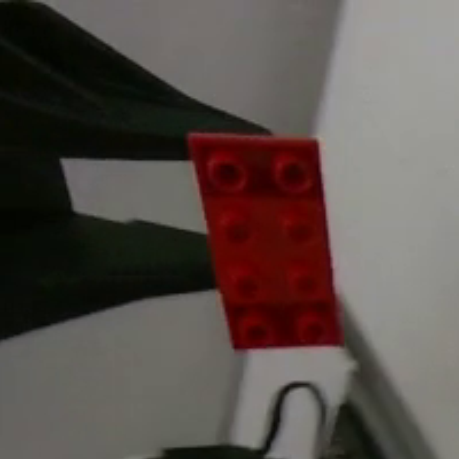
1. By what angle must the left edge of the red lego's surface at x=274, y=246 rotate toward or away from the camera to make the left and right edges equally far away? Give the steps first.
Normal (right, down, forward): (0.00, 0.40, -0.92)
Result: turn it away from the camera by 2°
